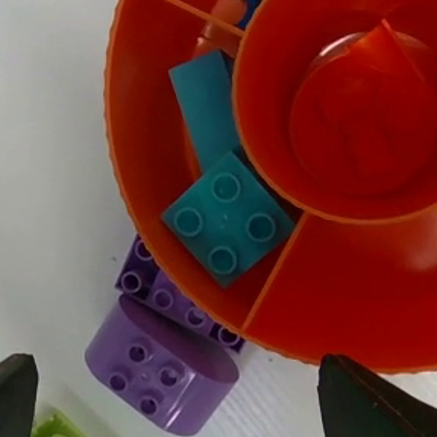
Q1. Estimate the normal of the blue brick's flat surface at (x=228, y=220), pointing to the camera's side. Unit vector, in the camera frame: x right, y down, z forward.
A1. [-0.17, 0.10, -0.98]

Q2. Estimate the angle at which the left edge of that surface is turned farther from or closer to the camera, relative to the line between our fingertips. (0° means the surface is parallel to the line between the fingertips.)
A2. Farther by 14°.

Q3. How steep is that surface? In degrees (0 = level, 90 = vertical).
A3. 3°.

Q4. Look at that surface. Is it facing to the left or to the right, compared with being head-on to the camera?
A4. Left.

